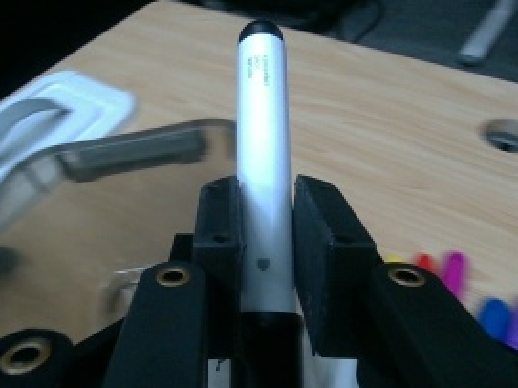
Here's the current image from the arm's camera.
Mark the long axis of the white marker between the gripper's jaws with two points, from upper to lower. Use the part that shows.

<257, 21> and <273, 310>

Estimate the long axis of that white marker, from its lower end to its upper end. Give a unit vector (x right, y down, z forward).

[-0.05, -0.94, 0.35]

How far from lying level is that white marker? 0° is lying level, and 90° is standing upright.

21°

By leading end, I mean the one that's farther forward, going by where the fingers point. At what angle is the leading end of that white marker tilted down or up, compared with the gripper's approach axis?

Up by 52°

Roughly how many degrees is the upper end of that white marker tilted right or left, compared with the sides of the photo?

Left by 3°

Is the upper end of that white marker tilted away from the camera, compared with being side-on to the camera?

Yes

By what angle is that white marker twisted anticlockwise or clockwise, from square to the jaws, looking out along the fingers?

Anticlockwise by 1°

